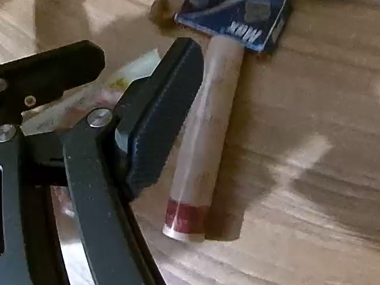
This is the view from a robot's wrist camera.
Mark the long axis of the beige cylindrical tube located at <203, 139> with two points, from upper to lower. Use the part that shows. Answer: <230, 38> and <180, 240>
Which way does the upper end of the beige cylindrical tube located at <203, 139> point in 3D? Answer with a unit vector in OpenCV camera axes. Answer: [0.27, -0.95, 0.13]
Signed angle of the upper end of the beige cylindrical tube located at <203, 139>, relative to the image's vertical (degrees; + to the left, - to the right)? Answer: -14
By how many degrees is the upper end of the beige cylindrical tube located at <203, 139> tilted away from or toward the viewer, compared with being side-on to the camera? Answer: Away from the viewer by 10 degrees.
